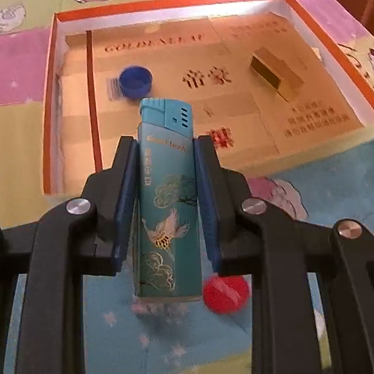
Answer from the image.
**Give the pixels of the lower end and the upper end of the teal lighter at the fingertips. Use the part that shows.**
(x=169, y=301) and (x=164, y=98)

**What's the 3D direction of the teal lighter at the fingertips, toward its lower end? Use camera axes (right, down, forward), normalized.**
[0.05, 0.98, -0.20]

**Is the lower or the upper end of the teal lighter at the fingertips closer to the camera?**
the lower end

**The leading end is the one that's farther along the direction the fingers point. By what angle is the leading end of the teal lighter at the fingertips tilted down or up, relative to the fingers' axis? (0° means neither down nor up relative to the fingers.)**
up by 40°

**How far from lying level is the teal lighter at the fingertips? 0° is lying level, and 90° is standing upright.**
13°

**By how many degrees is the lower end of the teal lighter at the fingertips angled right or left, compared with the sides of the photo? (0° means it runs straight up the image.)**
right by 1°

